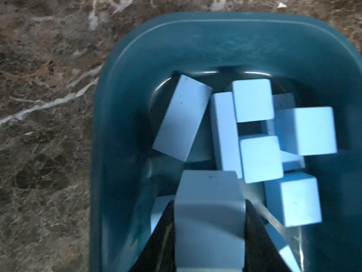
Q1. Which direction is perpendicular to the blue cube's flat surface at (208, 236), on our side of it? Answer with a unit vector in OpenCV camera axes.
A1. [-0.13, 0.22, -0.97]

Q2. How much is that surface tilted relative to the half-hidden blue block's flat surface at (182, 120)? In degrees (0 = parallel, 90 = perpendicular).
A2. 11 degrees

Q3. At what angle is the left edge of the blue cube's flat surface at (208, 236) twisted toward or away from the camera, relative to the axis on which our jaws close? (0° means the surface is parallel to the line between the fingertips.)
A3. 0 degrees

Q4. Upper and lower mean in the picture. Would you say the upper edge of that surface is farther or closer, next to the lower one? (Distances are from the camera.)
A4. closer

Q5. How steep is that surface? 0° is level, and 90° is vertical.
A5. 12 degrees

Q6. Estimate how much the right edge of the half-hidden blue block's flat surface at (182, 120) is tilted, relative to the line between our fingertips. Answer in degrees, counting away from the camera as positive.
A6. 6

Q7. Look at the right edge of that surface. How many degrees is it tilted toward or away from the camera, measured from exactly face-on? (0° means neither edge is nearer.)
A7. toward by 1 degree

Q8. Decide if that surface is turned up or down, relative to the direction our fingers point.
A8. up

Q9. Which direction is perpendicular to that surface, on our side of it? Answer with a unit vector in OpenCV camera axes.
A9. [-0.02, 0.06, -1.00]

